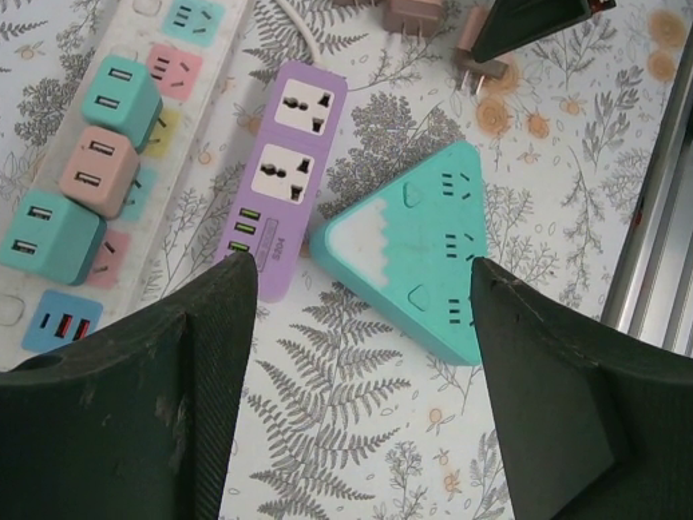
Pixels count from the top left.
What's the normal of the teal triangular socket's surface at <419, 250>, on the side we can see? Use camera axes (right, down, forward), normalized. [0.36, -0.13, -0.92]
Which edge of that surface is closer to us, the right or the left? left
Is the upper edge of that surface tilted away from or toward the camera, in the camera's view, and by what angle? away by 10°
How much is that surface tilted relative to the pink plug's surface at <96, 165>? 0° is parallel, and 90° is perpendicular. 8°
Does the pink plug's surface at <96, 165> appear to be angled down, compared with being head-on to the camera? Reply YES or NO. NO
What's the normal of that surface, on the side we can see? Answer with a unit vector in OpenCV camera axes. [0.22, -0.12, -0.97]
